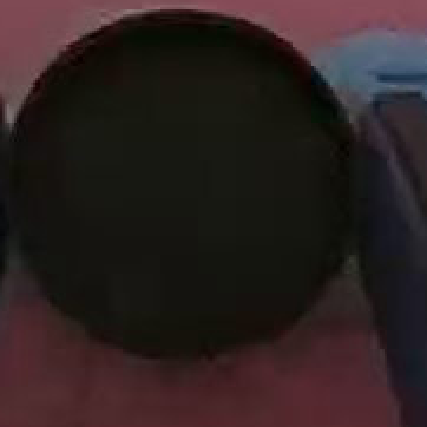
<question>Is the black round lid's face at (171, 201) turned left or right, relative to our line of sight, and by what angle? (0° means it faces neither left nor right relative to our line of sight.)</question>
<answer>2 degrees left</answer>
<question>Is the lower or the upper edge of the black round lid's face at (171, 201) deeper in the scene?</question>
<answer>The lower edge</answer>
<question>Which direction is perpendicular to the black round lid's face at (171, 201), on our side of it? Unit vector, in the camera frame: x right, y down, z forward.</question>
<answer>(-0.01, 0.45, -0.89)</answer>
